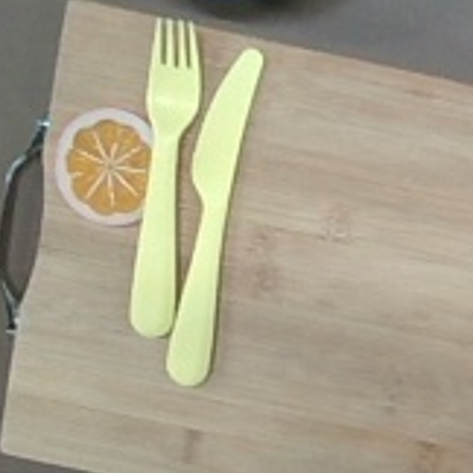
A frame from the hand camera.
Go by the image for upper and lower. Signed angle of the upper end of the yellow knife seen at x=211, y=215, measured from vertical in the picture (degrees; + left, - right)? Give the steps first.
Ends: upper x=236, y=46; lower x=187, y=384
Result: -8
